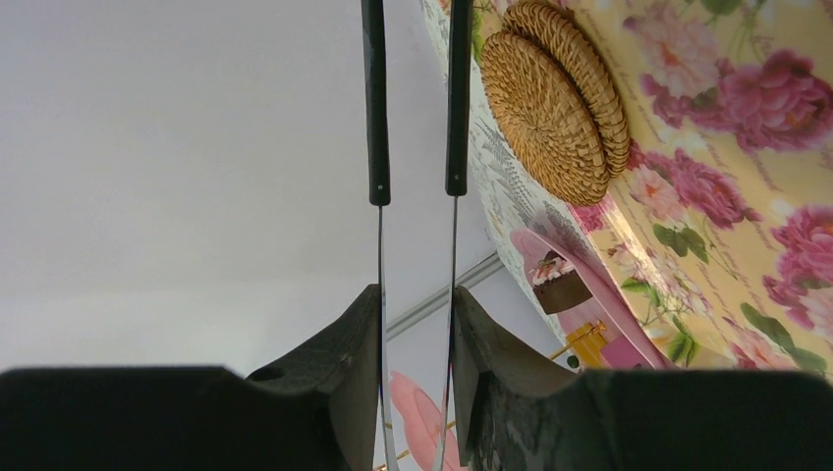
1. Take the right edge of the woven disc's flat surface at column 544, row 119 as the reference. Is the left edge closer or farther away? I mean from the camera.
Farther away
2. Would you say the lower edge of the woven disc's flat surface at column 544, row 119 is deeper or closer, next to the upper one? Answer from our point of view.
Deeper
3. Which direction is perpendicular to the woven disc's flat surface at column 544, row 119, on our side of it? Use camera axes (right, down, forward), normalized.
(-0.84, 0.54, -0.04)
